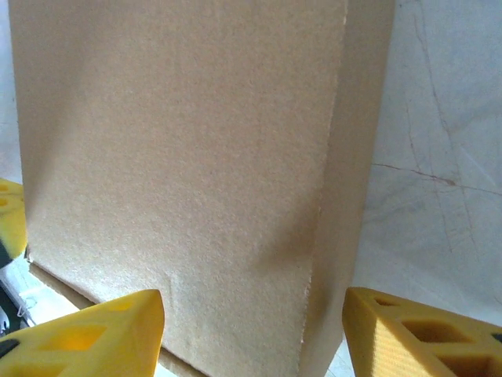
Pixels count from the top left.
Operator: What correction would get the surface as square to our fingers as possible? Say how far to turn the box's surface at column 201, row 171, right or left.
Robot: turn it 33° right
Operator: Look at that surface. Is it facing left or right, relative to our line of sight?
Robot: left
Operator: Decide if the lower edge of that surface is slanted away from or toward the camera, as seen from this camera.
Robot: away from the camera
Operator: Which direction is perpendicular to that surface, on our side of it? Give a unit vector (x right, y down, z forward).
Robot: (-0.53, 0.15, -0.83)
